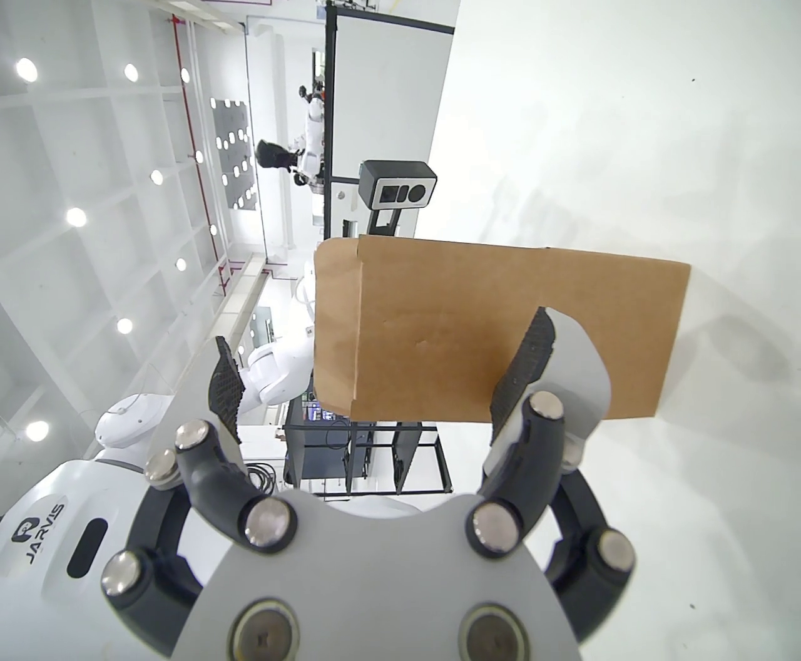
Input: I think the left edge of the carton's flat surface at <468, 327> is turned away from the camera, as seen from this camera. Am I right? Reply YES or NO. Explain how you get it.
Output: Normal (right, down, forward): x=0.19, y=0.20, z=-0.96
Result: NO
